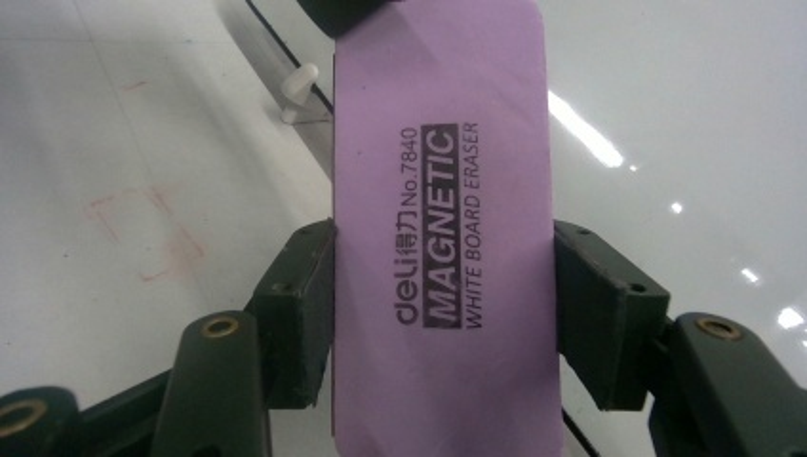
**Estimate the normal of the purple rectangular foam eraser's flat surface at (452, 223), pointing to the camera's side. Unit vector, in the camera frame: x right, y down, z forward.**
x=-0.11, y=-0.10, z=-0.99

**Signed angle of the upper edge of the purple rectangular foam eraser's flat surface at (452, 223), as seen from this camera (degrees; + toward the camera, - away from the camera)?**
-7

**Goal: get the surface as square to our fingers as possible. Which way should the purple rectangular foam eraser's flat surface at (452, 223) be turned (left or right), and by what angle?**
Turn it right by 8°

